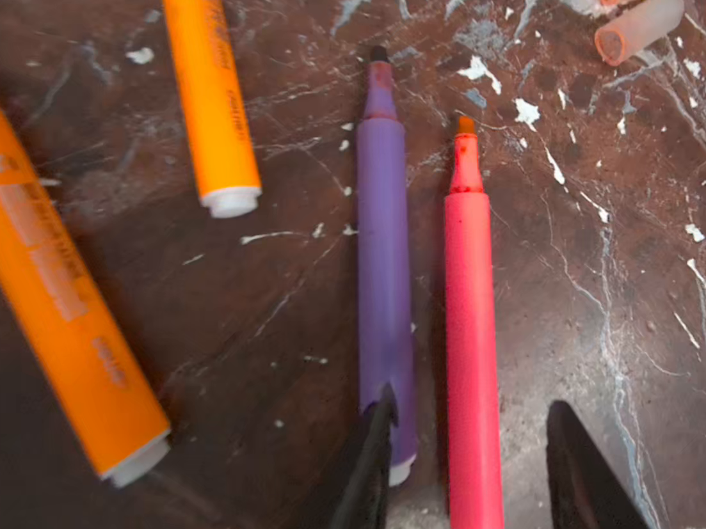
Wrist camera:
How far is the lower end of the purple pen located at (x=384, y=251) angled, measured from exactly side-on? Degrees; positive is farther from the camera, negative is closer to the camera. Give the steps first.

Ends: lower (x=392, y=486); upper (x=378, y=46)
Axis, upper to lower (right, down, forward): [0.04, 1.00, -0.01]
Result: -2

